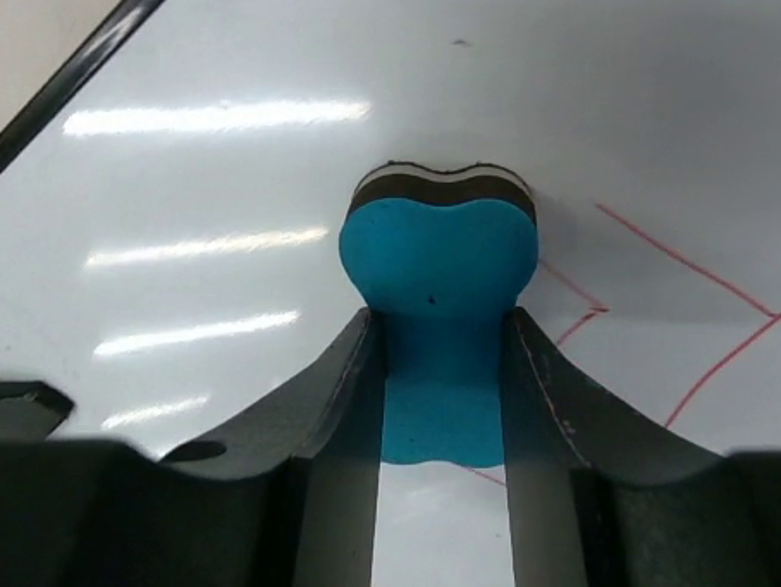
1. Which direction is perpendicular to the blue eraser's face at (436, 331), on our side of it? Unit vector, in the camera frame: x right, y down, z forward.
x=-0.11, y=0.55, z=-0.83
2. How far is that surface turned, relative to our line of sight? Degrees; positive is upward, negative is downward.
-36
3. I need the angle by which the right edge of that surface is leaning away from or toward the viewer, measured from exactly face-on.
4 deg toward
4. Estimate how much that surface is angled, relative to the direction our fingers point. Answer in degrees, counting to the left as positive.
2
